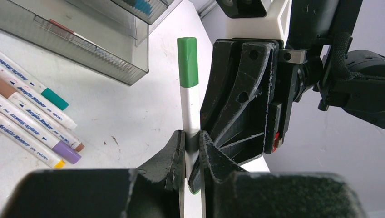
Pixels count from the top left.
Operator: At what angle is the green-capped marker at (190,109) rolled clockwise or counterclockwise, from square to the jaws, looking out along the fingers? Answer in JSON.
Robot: {"direction": "counterclockwise", "degrees": 2}
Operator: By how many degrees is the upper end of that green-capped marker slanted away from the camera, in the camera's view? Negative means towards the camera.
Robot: -23
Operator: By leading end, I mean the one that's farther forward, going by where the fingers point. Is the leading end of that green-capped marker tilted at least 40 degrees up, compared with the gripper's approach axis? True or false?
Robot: true
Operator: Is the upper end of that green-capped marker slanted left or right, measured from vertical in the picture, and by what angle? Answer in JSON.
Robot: {"direction": "left", "degrees": 3}
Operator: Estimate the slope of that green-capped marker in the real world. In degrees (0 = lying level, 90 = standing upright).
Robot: 33 degrees
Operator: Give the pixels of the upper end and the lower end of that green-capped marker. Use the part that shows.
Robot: (187,37) and (193,180)
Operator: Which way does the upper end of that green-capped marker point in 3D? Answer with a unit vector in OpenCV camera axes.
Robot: x=-0.04, y=-0.94, z=-0.34
